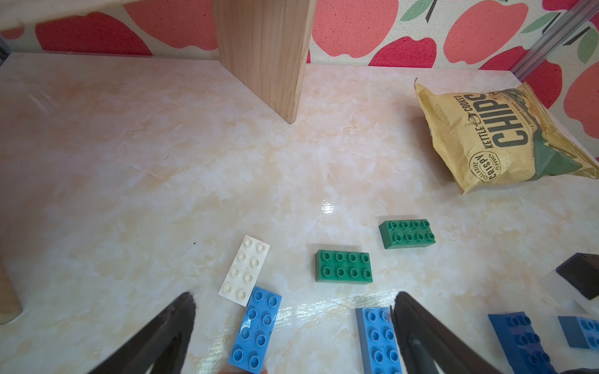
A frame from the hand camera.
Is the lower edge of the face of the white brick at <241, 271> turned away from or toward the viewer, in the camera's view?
Toward

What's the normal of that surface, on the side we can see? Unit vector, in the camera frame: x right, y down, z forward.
x=0.11, y=-0.50, z=-0.86

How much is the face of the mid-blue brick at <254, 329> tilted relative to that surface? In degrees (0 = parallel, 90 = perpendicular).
0°

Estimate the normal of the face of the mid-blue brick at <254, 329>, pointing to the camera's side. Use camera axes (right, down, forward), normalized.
x=0.11, y=-0.50, z=-0.86

